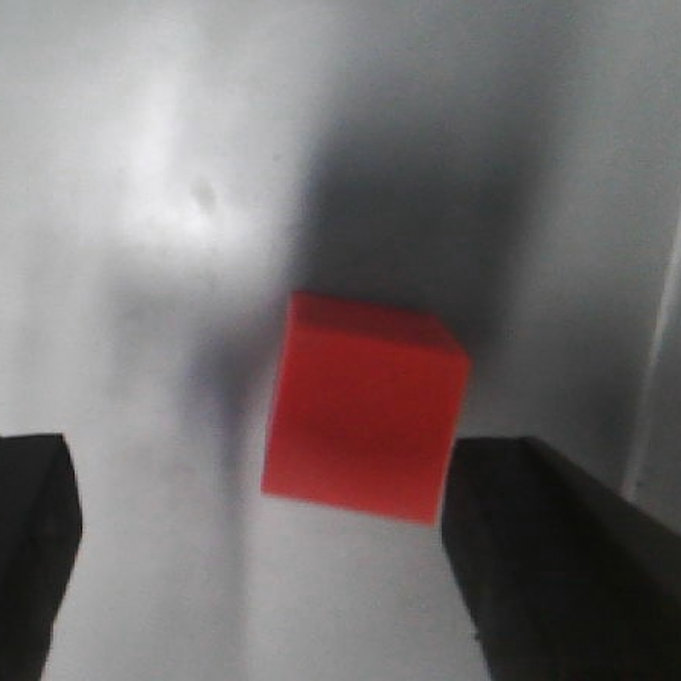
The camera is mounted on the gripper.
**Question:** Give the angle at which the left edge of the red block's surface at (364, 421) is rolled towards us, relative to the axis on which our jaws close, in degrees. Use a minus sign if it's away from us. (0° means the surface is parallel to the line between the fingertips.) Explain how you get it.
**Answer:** Normal (right, down, forward): (0.03, 0.22, -0.97)
Line between the fingertips: (0.99, 0.02, 0.14)
Result: -6

